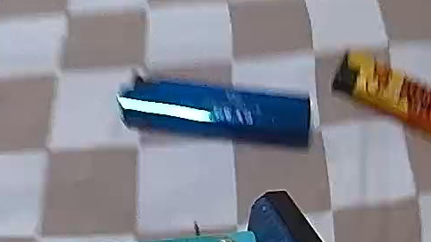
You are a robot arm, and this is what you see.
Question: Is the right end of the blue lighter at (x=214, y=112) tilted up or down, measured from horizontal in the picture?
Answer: Down

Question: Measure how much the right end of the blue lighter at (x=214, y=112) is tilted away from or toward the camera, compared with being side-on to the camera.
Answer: 0°

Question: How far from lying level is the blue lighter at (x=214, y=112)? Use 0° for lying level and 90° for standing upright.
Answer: 1°

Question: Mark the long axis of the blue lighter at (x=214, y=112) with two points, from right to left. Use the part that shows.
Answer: (x=310, y=125) and (x=118, y=98)

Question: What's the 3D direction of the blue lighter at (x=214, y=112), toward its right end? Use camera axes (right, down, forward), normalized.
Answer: [0.99, 0.15, 0.00]

